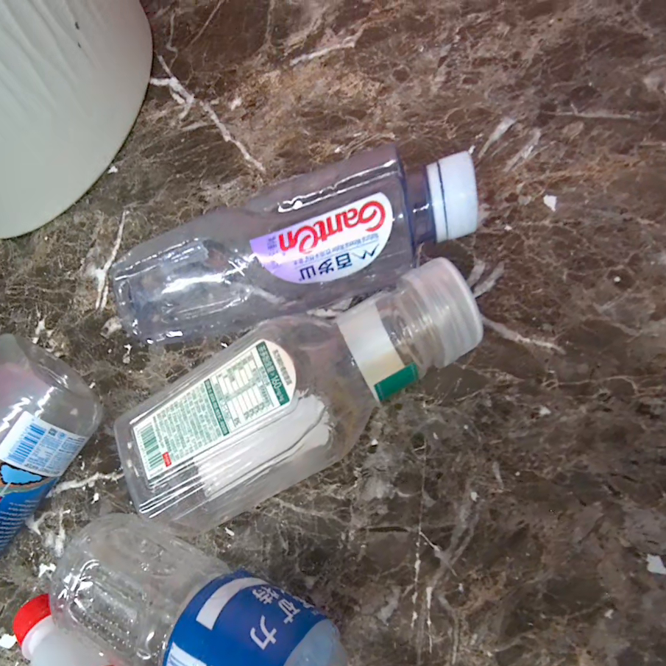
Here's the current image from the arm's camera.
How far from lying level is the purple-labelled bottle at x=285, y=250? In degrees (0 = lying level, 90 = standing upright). 1 degree
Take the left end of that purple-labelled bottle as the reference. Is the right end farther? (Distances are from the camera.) No
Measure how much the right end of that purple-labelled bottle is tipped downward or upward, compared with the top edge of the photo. 20 degrees up
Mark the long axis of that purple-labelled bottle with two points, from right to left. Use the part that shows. x=475, y=180 and x=117, y=313
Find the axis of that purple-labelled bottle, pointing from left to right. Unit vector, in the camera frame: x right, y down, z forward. x=0.95, y=-0.24, z=-0.19
